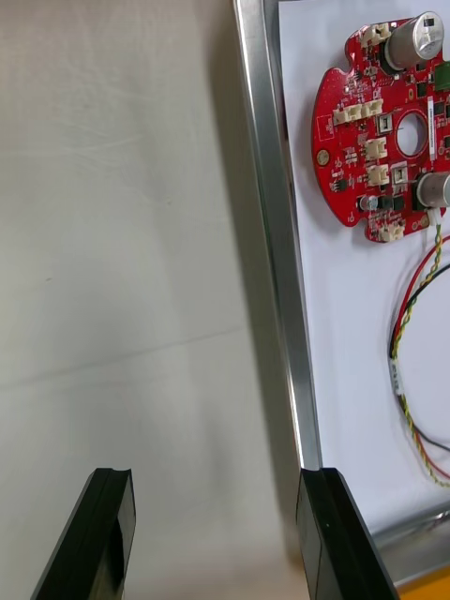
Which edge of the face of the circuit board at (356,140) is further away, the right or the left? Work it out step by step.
Normal (right, down, forward): x=0.23, y=0.26, z=-0.94
Result: Right
